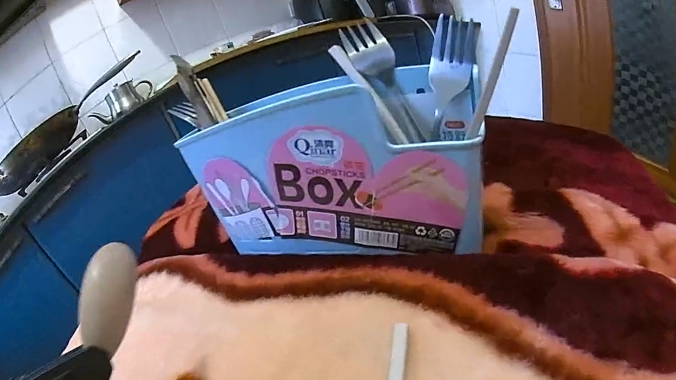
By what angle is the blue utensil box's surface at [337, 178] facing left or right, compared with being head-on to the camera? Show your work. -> Normal (right, down, forward): [-0.32, 0.48, -0.82]
Result: Left by 21 degrees.
